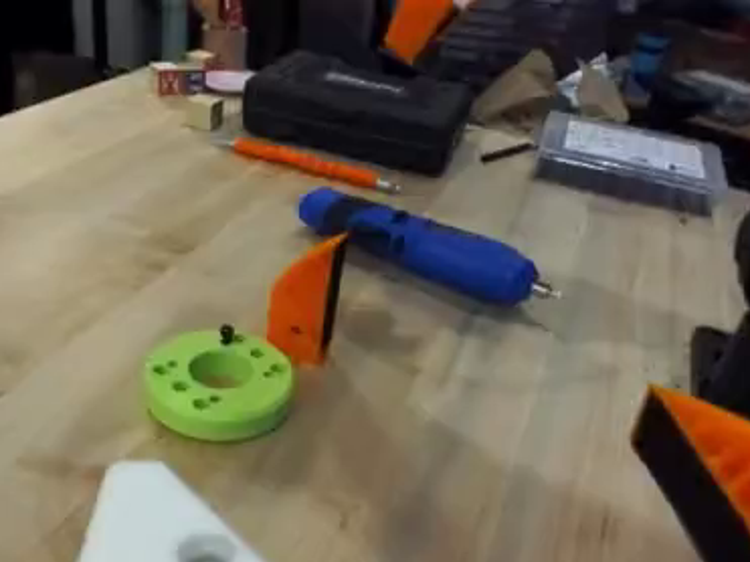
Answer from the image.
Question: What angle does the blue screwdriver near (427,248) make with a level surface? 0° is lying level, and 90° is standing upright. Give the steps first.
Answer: Ends: right (558,297); left (300,201)
Axis, left to right (right, down, forward): [0.85, 0.35, -0.40]
Up: [0.16, -0.86, -0.48]
Result: 1°.

